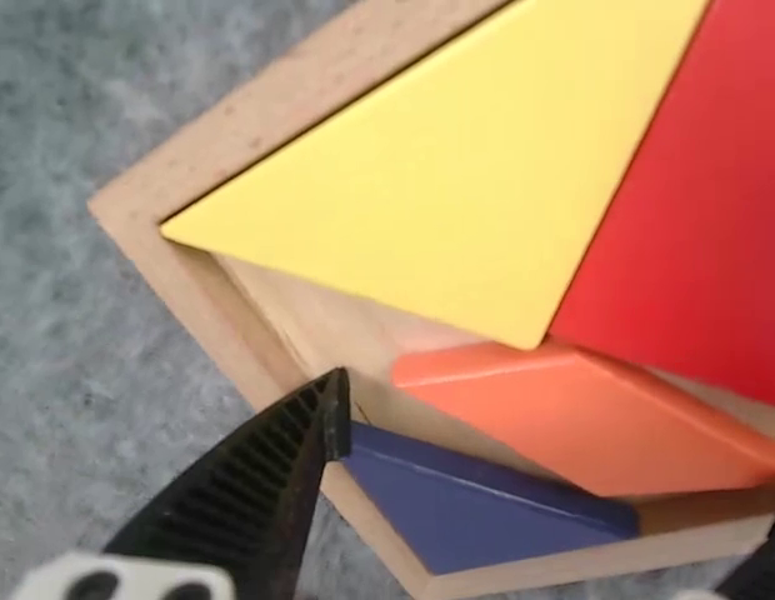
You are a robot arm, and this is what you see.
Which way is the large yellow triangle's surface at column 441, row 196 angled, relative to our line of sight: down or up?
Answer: Down
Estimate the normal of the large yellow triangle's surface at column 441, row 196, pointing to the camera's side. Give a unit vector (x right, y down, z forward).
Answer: [-0.21, 0.51, -0.83]
